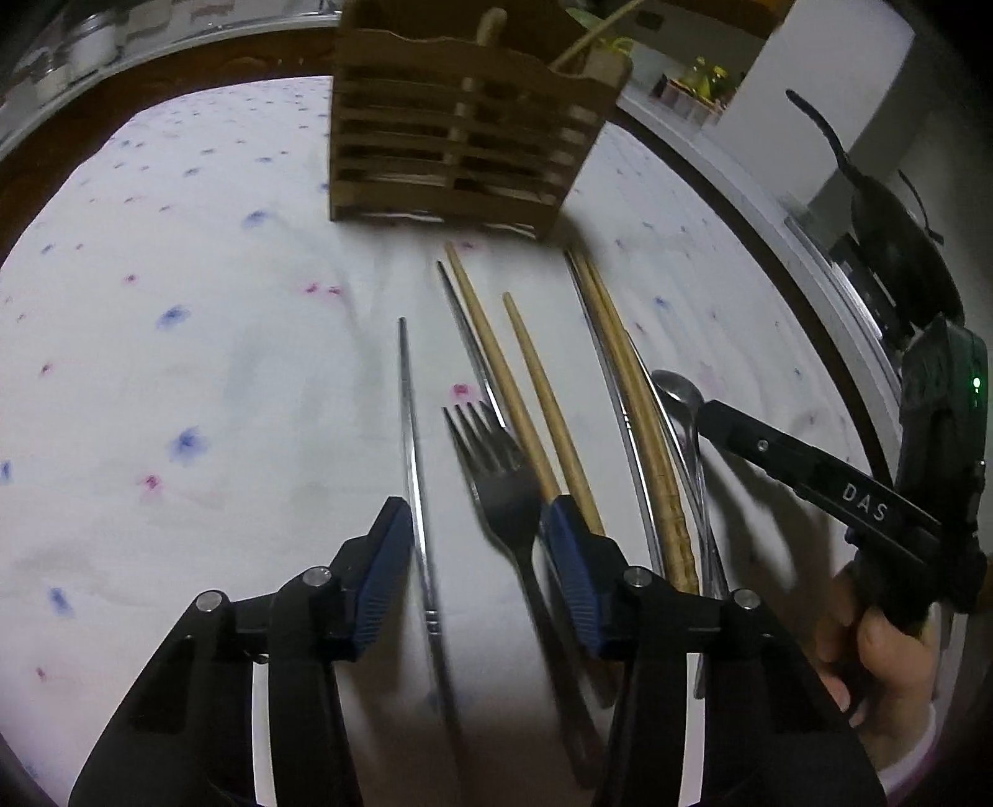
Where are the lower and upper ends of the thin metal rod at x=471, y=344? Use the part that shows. x=504, y=428 and x=437, y=261
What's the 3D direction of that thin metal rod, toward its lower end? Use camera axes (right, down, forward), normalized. [0.35, 0.86, -0.37]
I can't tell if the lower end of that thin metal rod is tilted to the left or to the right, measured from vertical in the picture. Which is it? to the right
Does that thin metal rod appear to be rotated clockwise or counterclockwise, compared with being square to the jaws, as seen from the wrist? counterclockwise
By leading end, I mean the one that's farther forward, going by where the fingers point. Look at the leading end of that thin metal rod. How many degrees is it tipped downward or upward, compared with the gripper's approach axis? upward by 51 deg
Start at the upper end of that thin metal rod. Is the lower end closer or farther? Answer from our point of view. closer
